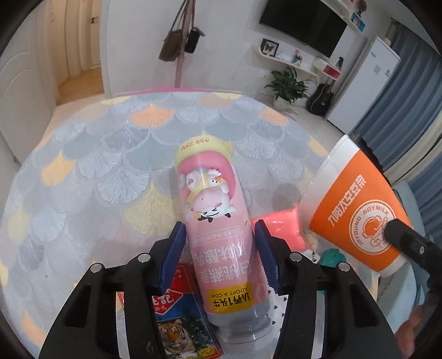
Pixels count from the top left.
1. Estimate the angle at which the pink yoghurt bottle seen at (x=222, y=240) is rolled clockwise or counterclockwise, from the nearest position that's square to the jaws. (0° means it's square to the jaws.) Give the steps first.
Ends: upper (x=197, y=136); lower (x=249, y=341)
Axis, lower to upper (right, down, forward): x=-0.23, y=-0.88, z=0.42
Fingers: x=-0.01, y=-0.24, z=0.97
Result: Counterclockwise by 17 degrees
